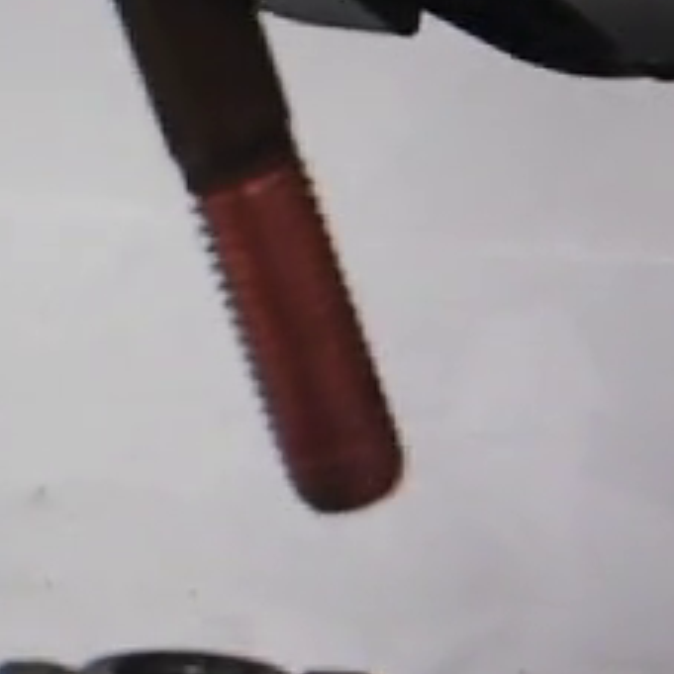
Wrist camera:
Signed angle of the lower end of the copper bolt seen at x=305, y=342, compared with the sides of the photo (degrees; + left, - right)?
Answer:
-19
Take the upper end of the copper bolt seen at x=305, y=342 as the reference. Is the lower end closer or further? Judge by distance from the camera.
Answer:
further
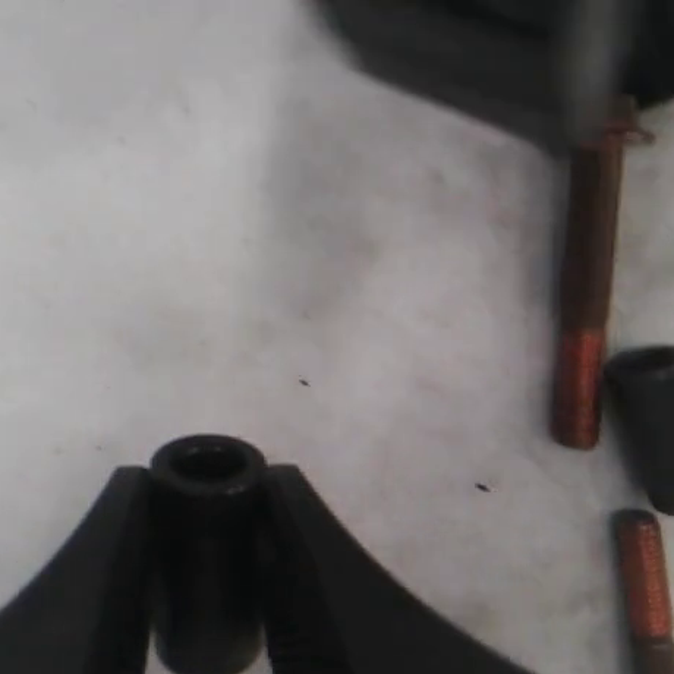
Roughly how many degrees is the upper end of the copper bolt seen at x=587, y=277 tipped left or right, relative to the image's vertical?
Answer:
4° right
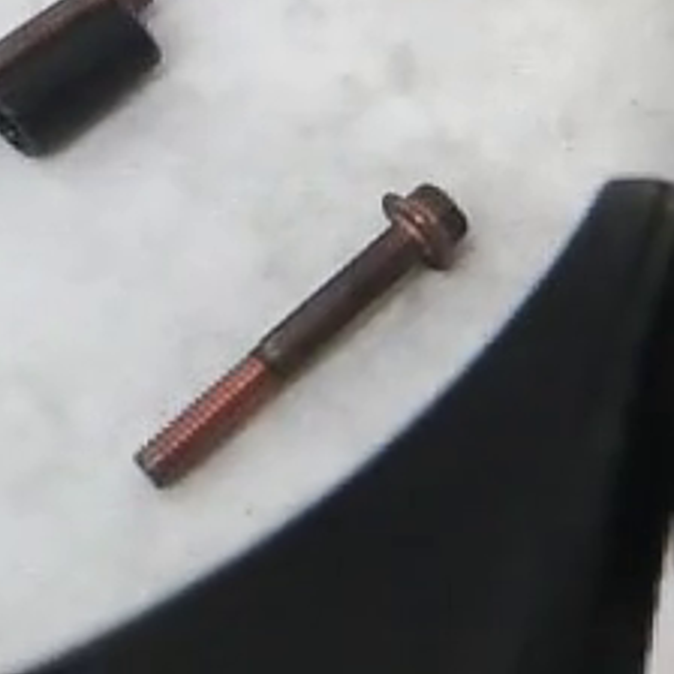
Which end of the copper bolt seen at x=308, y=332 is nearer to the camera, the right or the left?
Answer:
left
